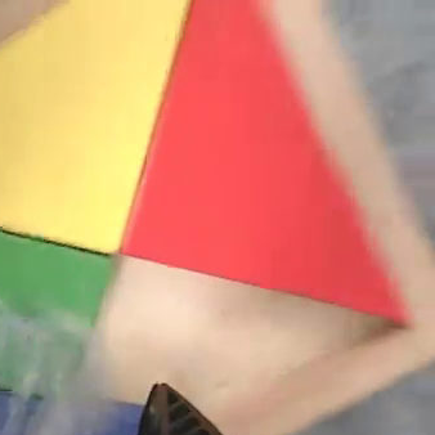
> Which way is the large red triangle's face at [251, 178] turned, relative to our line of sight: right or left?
right
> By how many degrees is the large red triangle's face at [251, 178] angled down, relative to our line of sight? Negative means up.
2
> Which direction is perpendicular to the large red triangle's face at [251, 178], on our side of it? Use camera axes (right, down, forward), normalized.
[0.36, 0.09, -0.93]
